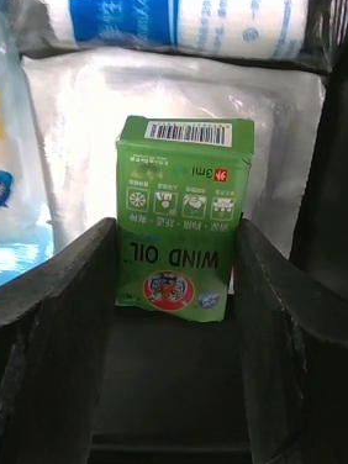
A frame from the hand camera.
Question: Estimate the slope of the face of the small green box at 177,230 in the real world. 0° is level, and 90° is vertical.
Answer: 6°

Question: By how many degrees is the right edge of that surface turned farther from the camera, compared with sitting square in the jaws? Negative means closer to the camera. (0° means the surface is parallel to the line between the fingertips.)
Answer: -2

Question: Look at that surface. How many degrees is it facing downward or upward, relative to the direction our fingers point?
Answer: up by 25°

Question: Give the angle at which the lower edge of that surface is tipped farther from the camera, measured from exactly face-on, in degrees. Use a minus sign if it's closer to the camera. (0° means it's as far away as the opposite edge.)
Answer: 32

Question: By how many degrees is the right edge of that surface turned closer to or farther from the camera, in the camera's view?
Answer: closer by 4°

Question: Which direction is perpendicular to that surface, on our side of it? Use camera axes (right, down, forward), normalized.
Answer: [-0.07, 0.53, -0.84]

